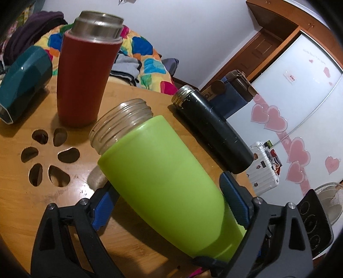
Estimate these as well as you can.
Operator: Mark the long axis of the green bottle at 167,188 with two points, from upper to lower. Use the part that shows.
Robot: 109,111 and 234,255
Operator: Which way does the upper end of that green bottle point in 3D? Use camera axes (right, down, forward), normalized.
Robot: (-0.60, -0.80, -0.02)
